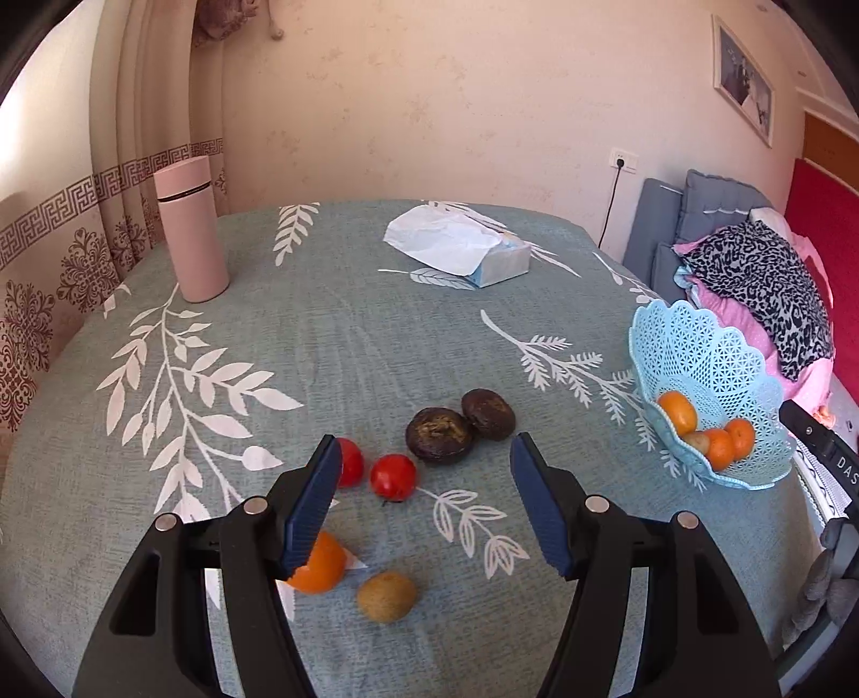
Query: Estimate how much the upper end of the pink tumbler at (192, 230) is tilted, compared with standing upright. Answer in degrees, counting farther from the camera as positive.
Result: 0
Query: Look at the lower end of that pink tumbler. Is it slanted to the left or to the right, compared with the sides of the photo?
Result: To the right
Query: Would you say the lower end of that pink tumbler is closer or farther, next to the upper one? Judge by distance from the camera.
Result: Farther
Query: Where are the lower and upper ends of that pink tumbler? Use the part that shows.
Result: (208, 299) and (182, 160)
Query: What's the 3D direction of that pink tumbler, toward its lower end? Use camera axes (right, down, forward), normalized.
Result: (-0.12, 0.75, 0.65)
